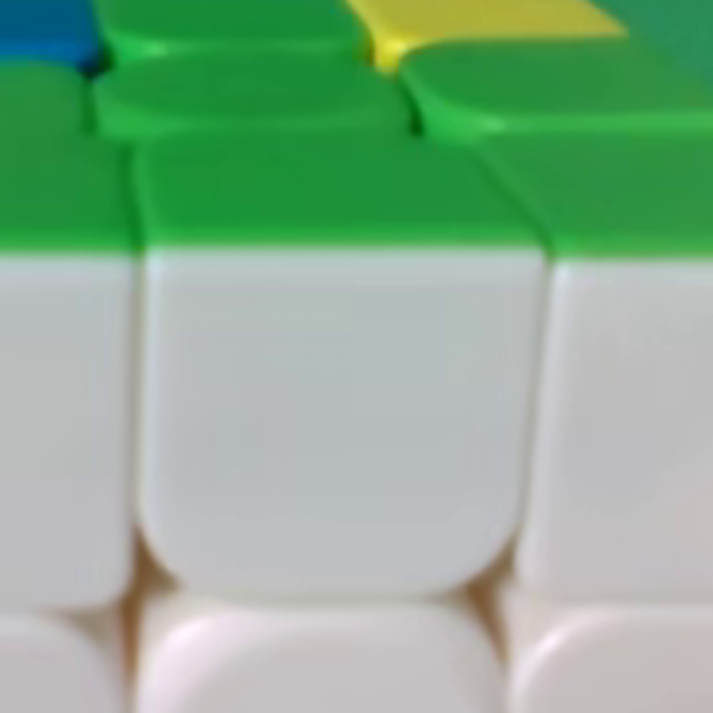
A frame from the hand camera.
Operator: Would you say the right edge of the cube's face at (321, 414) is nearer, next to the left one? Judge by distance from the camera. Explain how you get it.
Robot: Normal (right, down, forward): [0.16, 0.46, -0.87]
Result: no
